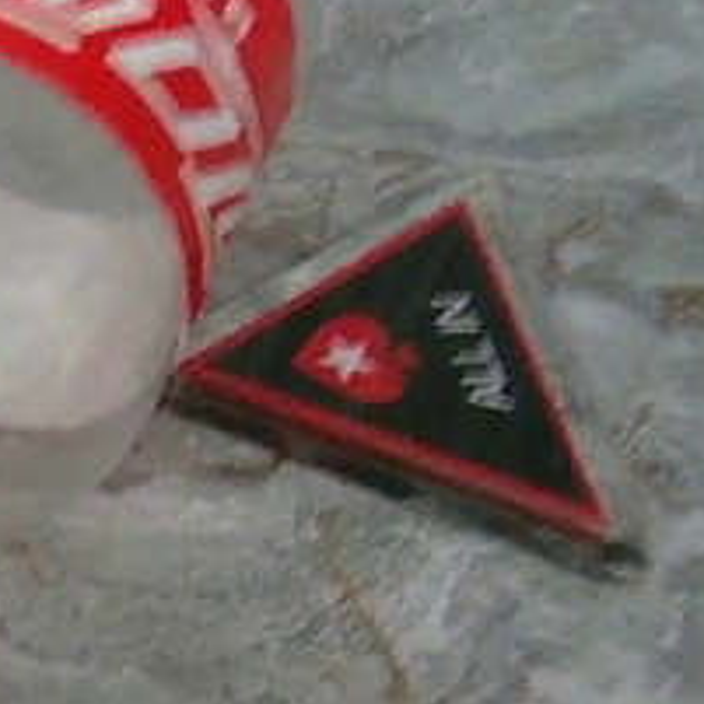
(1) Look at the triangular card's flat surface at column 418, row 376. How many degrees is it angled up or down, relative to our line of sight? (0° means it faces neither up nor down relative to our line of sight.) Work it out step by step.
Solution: Normal (right, down, forward): x=0.29, y=-0.61, z=-0.74
Result: Up by 39 degrees
